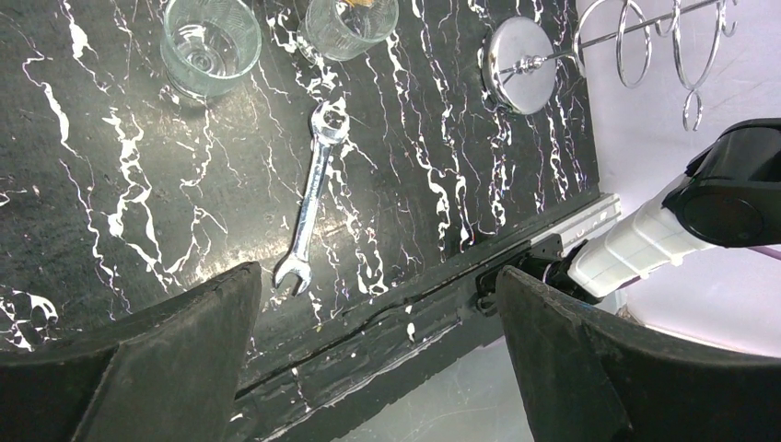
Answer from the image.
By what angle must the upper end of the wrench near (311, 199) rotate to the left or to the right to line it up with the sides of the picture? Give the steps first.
Ends: upper (333, 103); lower (290, 294)
Result: turn it 13° to the left
